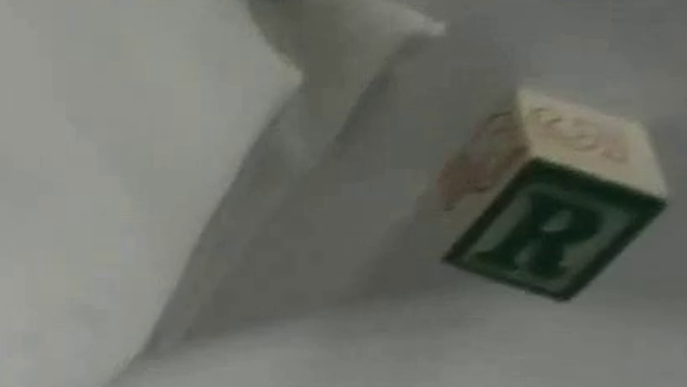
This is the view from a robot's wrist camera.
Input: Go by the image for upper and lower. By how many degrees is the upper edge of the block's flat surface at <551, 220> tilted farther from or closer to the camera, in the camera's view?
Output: 37 deg closer to the camera
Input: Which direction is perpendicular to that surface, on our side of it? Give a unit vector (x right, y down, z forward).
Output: x=0.04, y=0.58, z=-0.82
